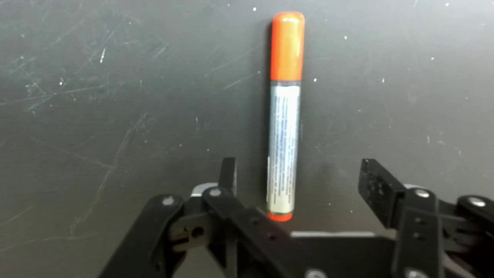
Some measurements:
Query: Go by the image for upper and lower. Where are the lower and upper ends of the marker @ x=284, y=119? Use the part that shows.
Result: x=279, y=221 and x=289, y=11
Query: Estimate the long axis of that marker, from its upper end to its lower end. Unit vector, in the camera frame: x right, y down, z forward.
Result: (-0.01, 0.95, 0.30)
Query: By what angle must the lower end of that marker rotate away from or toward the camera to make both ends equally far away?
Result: turn it toward the camera by 15°
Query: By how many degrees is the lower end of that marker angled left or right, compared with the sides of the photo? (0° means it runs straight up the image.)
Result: left by 3°
